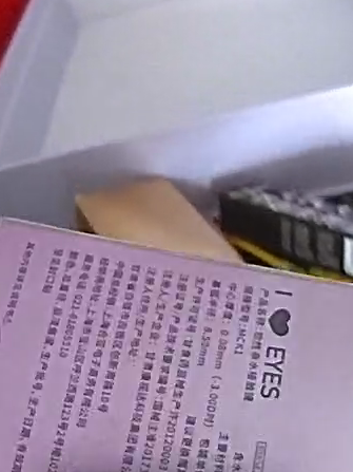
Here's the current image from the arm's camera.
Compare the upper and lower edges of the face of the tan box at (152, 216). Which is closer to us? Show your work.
Normal (right, down, forward): [0.01, -0.79, -0.61]
Result: lower
